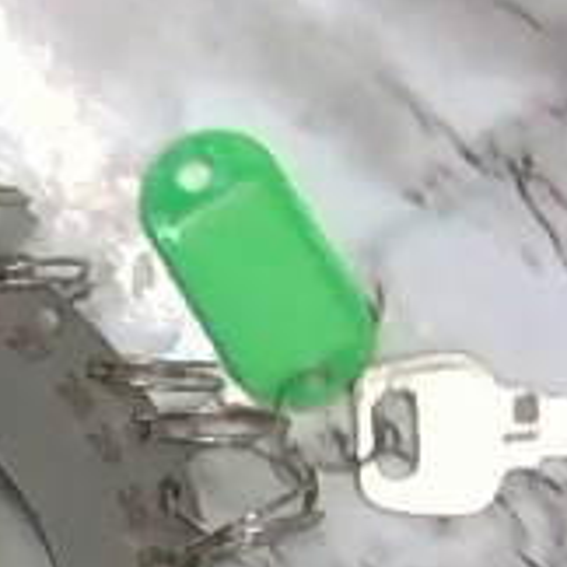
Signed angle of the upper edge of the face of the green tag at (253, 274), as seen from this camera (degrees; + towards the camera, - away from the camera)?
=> -13
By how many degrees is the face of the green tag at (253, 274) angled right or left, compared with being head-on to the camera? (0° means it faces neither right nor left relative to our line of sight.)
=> 1 degree right.
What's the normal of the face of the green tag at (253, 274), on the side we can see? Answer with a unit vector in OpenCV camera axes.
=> x=0.03, y=-0.21, z=-0.98
